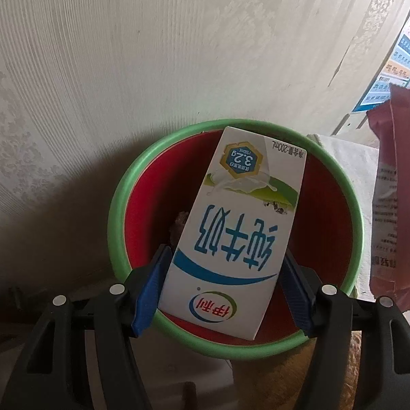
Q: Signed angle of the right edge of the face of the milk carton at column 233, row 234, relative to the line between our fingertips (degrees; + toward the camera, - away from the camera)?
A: 2
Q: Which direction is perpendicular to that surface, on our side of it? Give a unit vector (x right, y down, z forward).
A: x=-0.10, y=-0.27, z=-0.96
